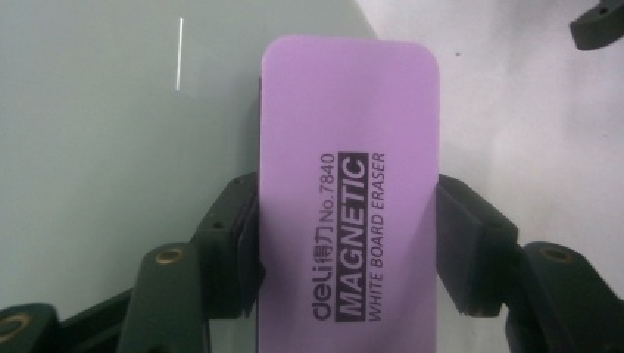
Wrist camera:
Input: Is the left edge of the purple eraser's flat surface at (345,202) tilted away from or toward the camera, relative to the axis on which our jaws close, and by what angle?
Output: Toward the camera by 5°.
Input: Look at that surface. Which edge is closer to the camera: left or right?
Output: The left edge.
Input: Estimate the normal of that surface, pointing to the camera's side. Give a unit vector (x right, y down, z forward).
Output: (0.08, -0.04, -1.00)
